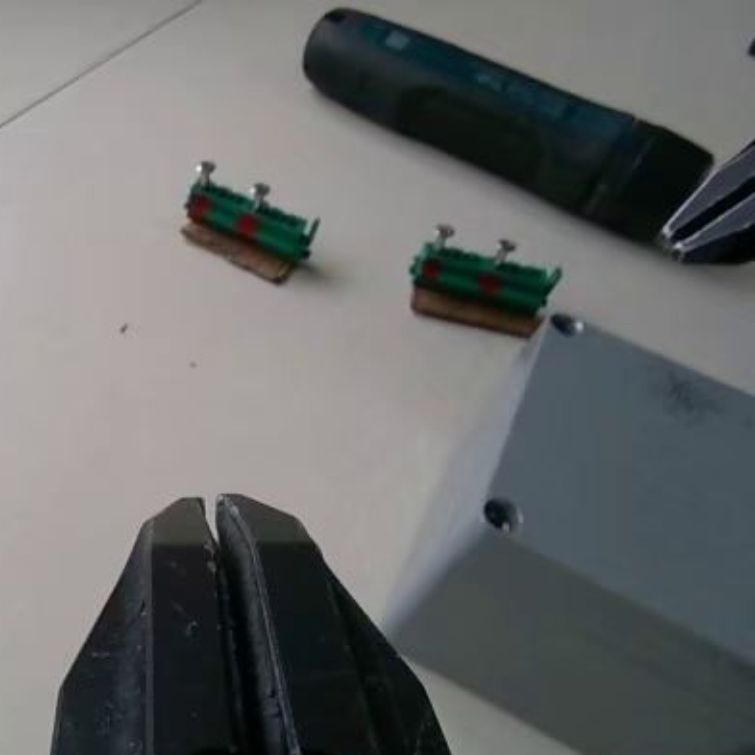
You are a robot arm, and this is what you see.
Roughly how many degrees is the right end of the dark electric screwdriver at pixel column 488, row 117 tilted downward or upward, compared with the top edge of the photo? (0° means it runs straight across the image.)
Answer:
Down by 24 degrees
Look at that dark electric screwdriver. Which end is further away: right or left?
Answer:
Left
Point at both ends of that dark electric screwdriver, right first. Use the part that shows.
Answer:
column 686, row 203 and column 308, row 38
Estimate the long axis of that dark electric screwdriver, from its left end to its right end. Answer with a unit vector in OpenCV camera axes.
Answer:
(0.85, 0.52, -0.12)
